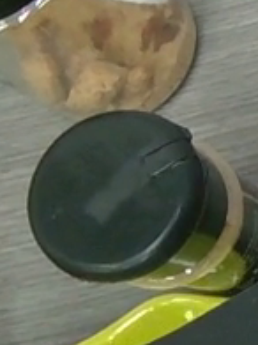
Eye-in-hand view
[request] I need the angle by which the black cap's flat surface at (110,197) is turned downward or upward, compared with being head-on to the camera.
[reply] 13° up.
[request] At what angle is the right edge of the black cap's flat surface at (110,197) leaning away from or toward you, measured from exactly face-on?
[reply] 27° toward.
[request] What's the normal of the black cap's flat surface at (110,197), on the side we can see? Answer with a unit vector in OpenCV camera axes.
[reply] x=-0.43, y=-0.23, z=-0.87
